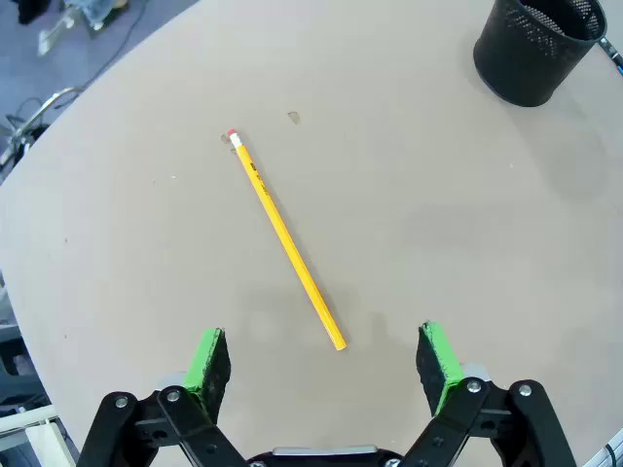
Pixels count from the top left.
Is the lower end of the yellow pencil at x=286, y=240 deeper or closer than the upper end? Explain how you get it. Ends: lower x=342, y=348; upper x=231, y=130
Axis, upper to lower (right, down, forward): [0.46, 0.87, -0.17]
Result: Closer.
